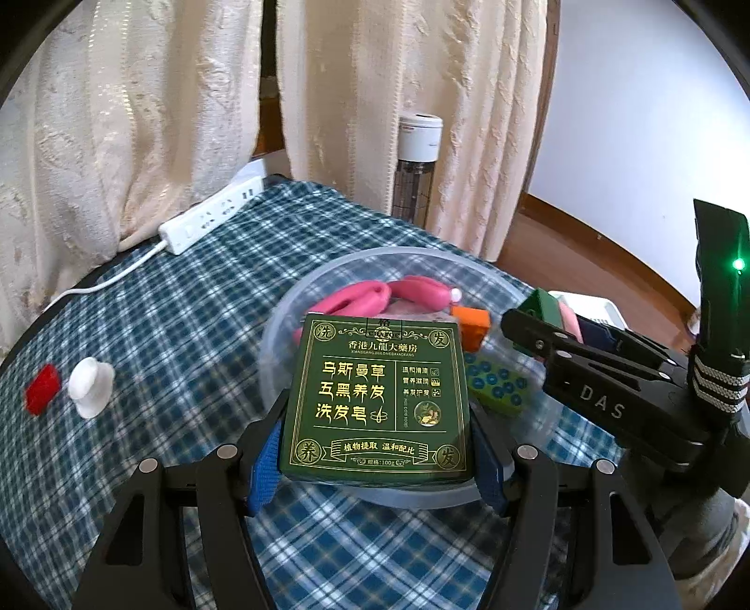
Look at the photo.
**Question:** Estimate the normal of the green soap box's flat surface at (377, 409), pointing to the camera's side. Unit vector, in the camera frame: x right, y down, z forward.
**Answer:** x=0.04, y=-0.62, z=-0.78

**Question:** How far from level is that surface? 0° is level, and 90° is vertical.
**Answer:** 6°

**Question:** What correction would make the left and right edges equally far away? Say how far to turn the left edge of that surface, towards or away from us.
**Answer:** Turn it 3° away from us

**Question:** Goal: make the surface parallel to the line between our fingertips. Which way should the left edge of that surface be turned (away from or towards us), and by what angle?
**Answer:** Turn it 2° away from us

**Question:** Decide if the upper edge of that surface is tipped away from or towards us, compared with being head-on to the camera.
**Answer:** Away from us

